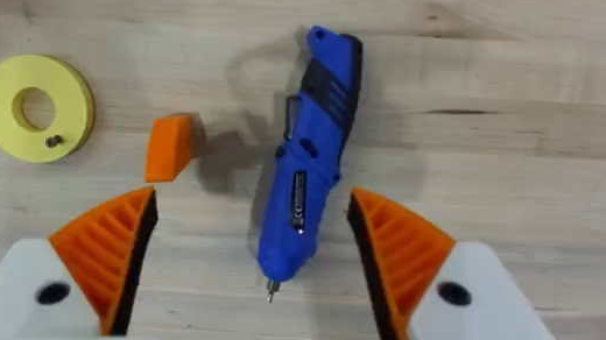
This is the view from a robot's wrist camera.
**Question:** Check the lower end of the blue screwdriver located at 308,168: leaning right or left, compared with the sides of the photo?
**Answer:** Left.

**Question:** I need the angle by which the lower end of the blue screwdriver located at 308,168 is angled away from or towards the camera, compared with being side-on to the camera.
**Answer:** 7° away.

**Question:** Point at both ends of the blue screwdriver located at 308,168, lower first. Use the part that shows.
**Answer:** 274,303 and 343,30

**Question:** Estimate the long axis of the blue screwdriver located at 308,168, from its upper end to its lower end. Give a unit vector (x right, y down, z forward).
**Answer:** [-0.24, 0.96, 0.12]

